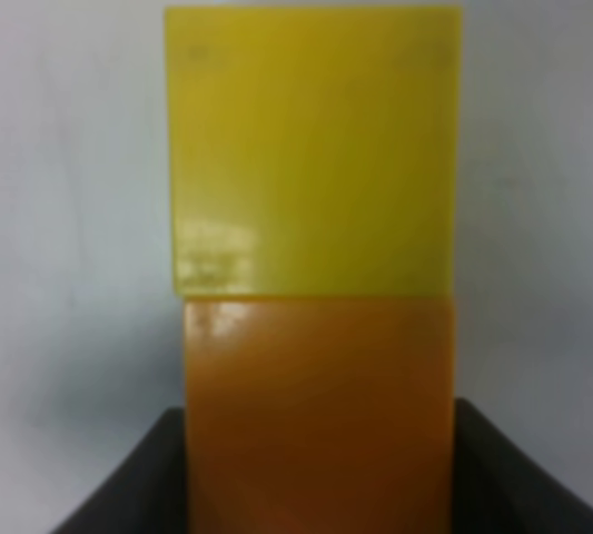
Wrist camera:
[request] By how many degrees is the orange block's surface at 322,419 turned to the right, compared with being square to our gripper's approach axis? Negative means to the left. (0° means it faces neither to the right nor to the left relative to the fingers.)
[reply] -1
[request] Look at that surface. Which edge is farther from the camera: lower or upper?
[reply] the lower edge
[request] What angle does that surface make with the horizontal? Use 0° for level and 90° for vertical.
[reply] 5 degrees
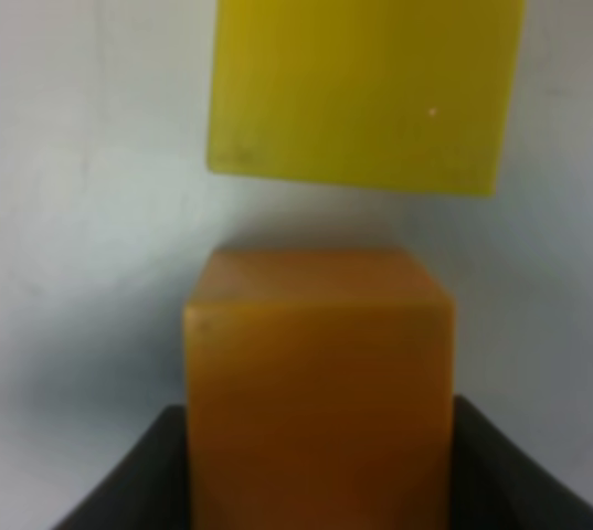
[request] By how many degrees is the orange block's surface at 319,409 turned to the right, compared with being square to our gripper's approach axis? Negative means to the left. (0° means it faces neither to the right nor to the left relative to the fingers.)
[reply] 3
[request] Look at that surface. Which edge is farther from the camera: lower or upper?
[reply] the lower edge
